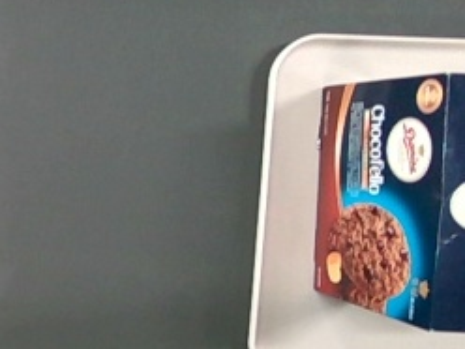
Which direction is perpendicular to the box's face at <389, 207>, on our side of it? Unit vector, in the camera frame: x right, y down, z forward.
x=-0.91, y=-0.02, z=-0.42

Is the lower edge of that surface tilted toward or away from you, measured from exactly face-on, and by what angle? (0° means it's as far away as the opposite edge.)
2 degrees toward

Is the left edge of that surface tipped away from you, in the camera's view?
Yes

